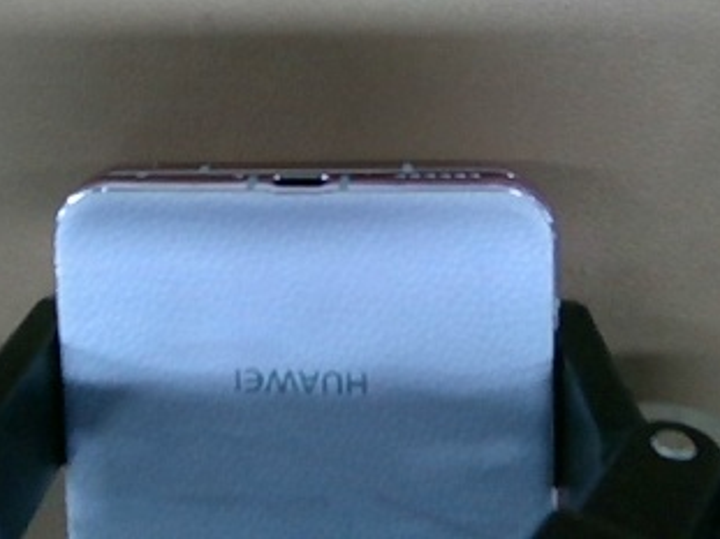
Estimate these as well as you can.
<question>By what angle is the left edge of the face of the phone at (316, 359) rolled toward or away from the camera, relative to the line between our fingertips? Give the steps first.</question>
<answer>Normal (right, down, forward): (-0.04, 0.35, -0.94)
Line between the fingertips: (1.00, -0.02, -0.02)
Result: 2 deg away</answer>
